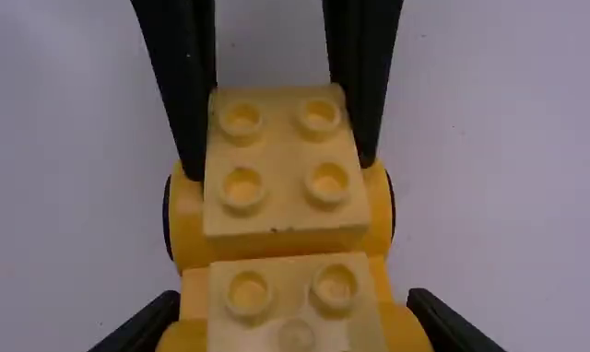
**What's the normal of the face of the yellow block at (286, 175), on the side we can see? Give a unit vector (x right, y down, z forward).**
(0.02, -0.49, -0.87)

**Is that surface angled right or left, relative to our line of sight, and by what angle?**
0°

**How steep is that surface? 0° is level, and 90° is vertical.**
5°

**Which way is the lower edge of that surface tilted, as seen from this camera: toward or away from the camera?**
Toward

